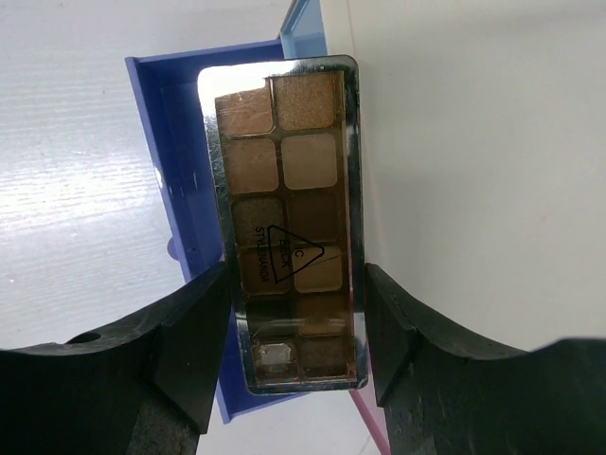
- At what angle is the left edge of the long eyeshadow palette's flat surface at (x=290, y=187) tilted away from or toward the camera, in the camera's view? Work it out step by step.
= Normal (right, down, forward): [-0.04, 0.30, -0.95]
Result: away by 4°
